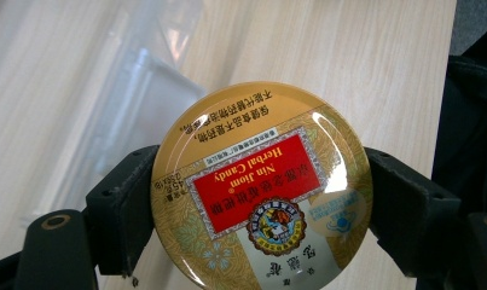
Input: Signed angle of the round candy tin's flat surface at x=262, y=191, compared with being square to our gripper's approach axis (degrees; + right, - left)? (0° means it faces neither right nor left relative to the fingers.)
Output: 2
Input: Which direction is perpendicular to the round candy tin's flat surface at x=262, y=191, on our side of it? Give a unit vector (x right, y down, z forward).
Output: [0.07, -0.04, -1.00]
